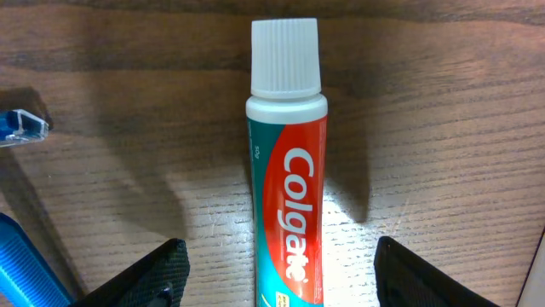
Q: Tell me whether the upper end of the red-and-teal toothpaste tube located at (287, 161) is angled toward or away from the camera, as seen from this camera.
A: toward
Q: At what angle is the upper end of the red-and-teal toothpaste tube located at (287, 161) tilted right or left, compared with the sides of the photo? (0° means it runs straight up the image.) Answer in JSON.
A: {"direction": "left", "degrees": 1}
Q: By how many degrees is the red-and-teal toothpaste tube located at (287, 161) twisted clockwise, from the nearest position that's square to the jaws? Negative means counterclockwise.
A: -2
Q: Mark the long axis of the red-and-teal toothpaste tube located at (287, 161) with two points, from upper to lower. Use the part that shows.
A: (284, 19) and (289, 306)
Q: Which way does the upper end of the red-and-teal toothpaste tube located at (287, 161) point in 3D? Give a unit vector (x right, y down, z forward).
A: (-0.03, -0.93, -0.36)
